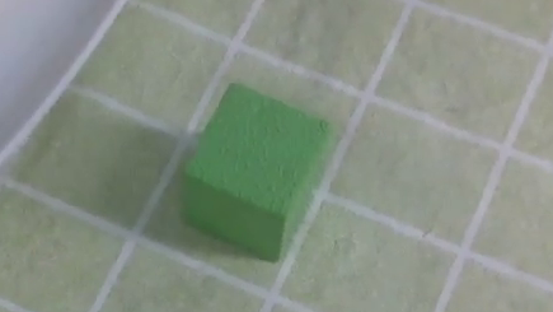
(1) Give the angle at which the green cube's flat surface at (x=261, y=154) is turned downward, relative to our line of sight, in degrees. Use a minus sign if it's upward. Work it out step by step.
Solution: Normal (right, down, forward): [0.08, -0.45, -0.89]
Result: -27
